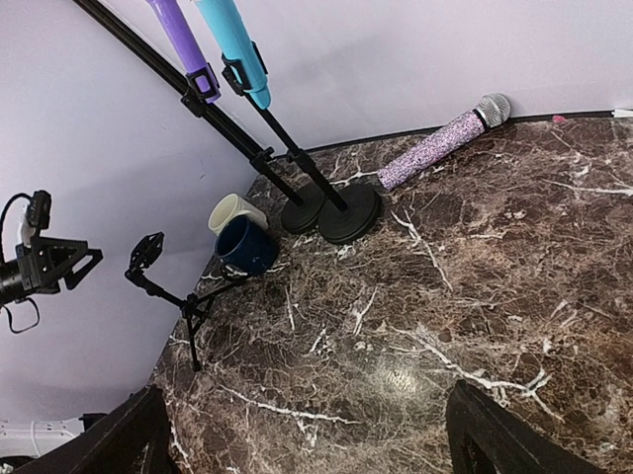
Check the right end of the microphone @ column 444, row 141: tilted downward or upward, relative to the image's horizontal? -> up
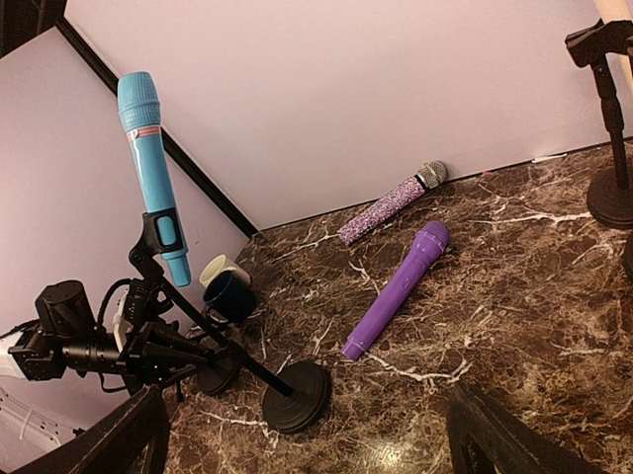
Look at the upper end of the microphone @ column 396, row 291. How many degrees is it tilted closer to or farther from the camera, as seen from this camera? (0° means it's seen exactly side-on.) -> 12 degrees farther
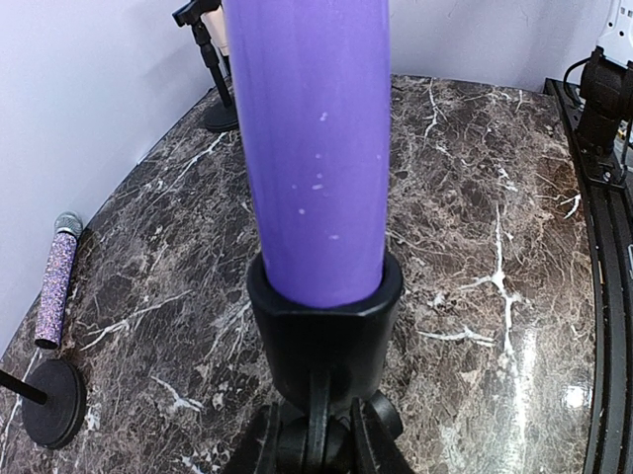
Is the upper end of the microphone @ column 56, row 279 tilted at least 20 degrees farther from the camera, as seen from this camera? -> yes
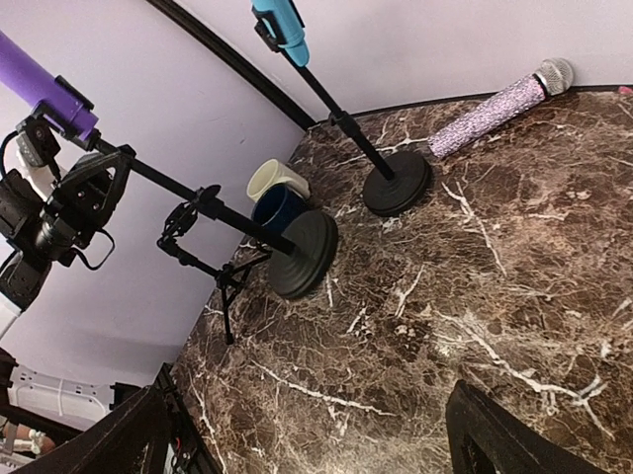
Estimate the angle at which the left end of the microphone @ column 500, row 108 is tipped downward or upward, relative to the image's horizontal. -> 31 degrees down
